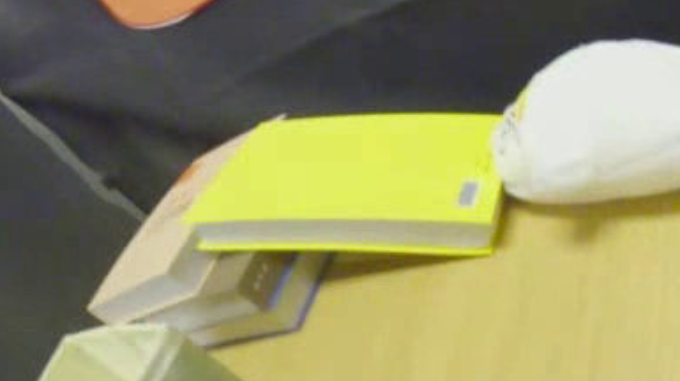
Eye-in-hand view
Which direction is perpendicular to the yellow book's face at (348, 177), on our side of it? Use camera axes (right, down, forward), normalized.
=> (-0.21, -0.75, -0.63)
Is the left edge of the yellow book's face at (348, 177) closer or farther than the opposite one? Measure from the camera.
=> farther
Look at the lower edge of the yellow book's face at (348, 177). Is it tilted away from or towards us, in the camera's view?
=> towards
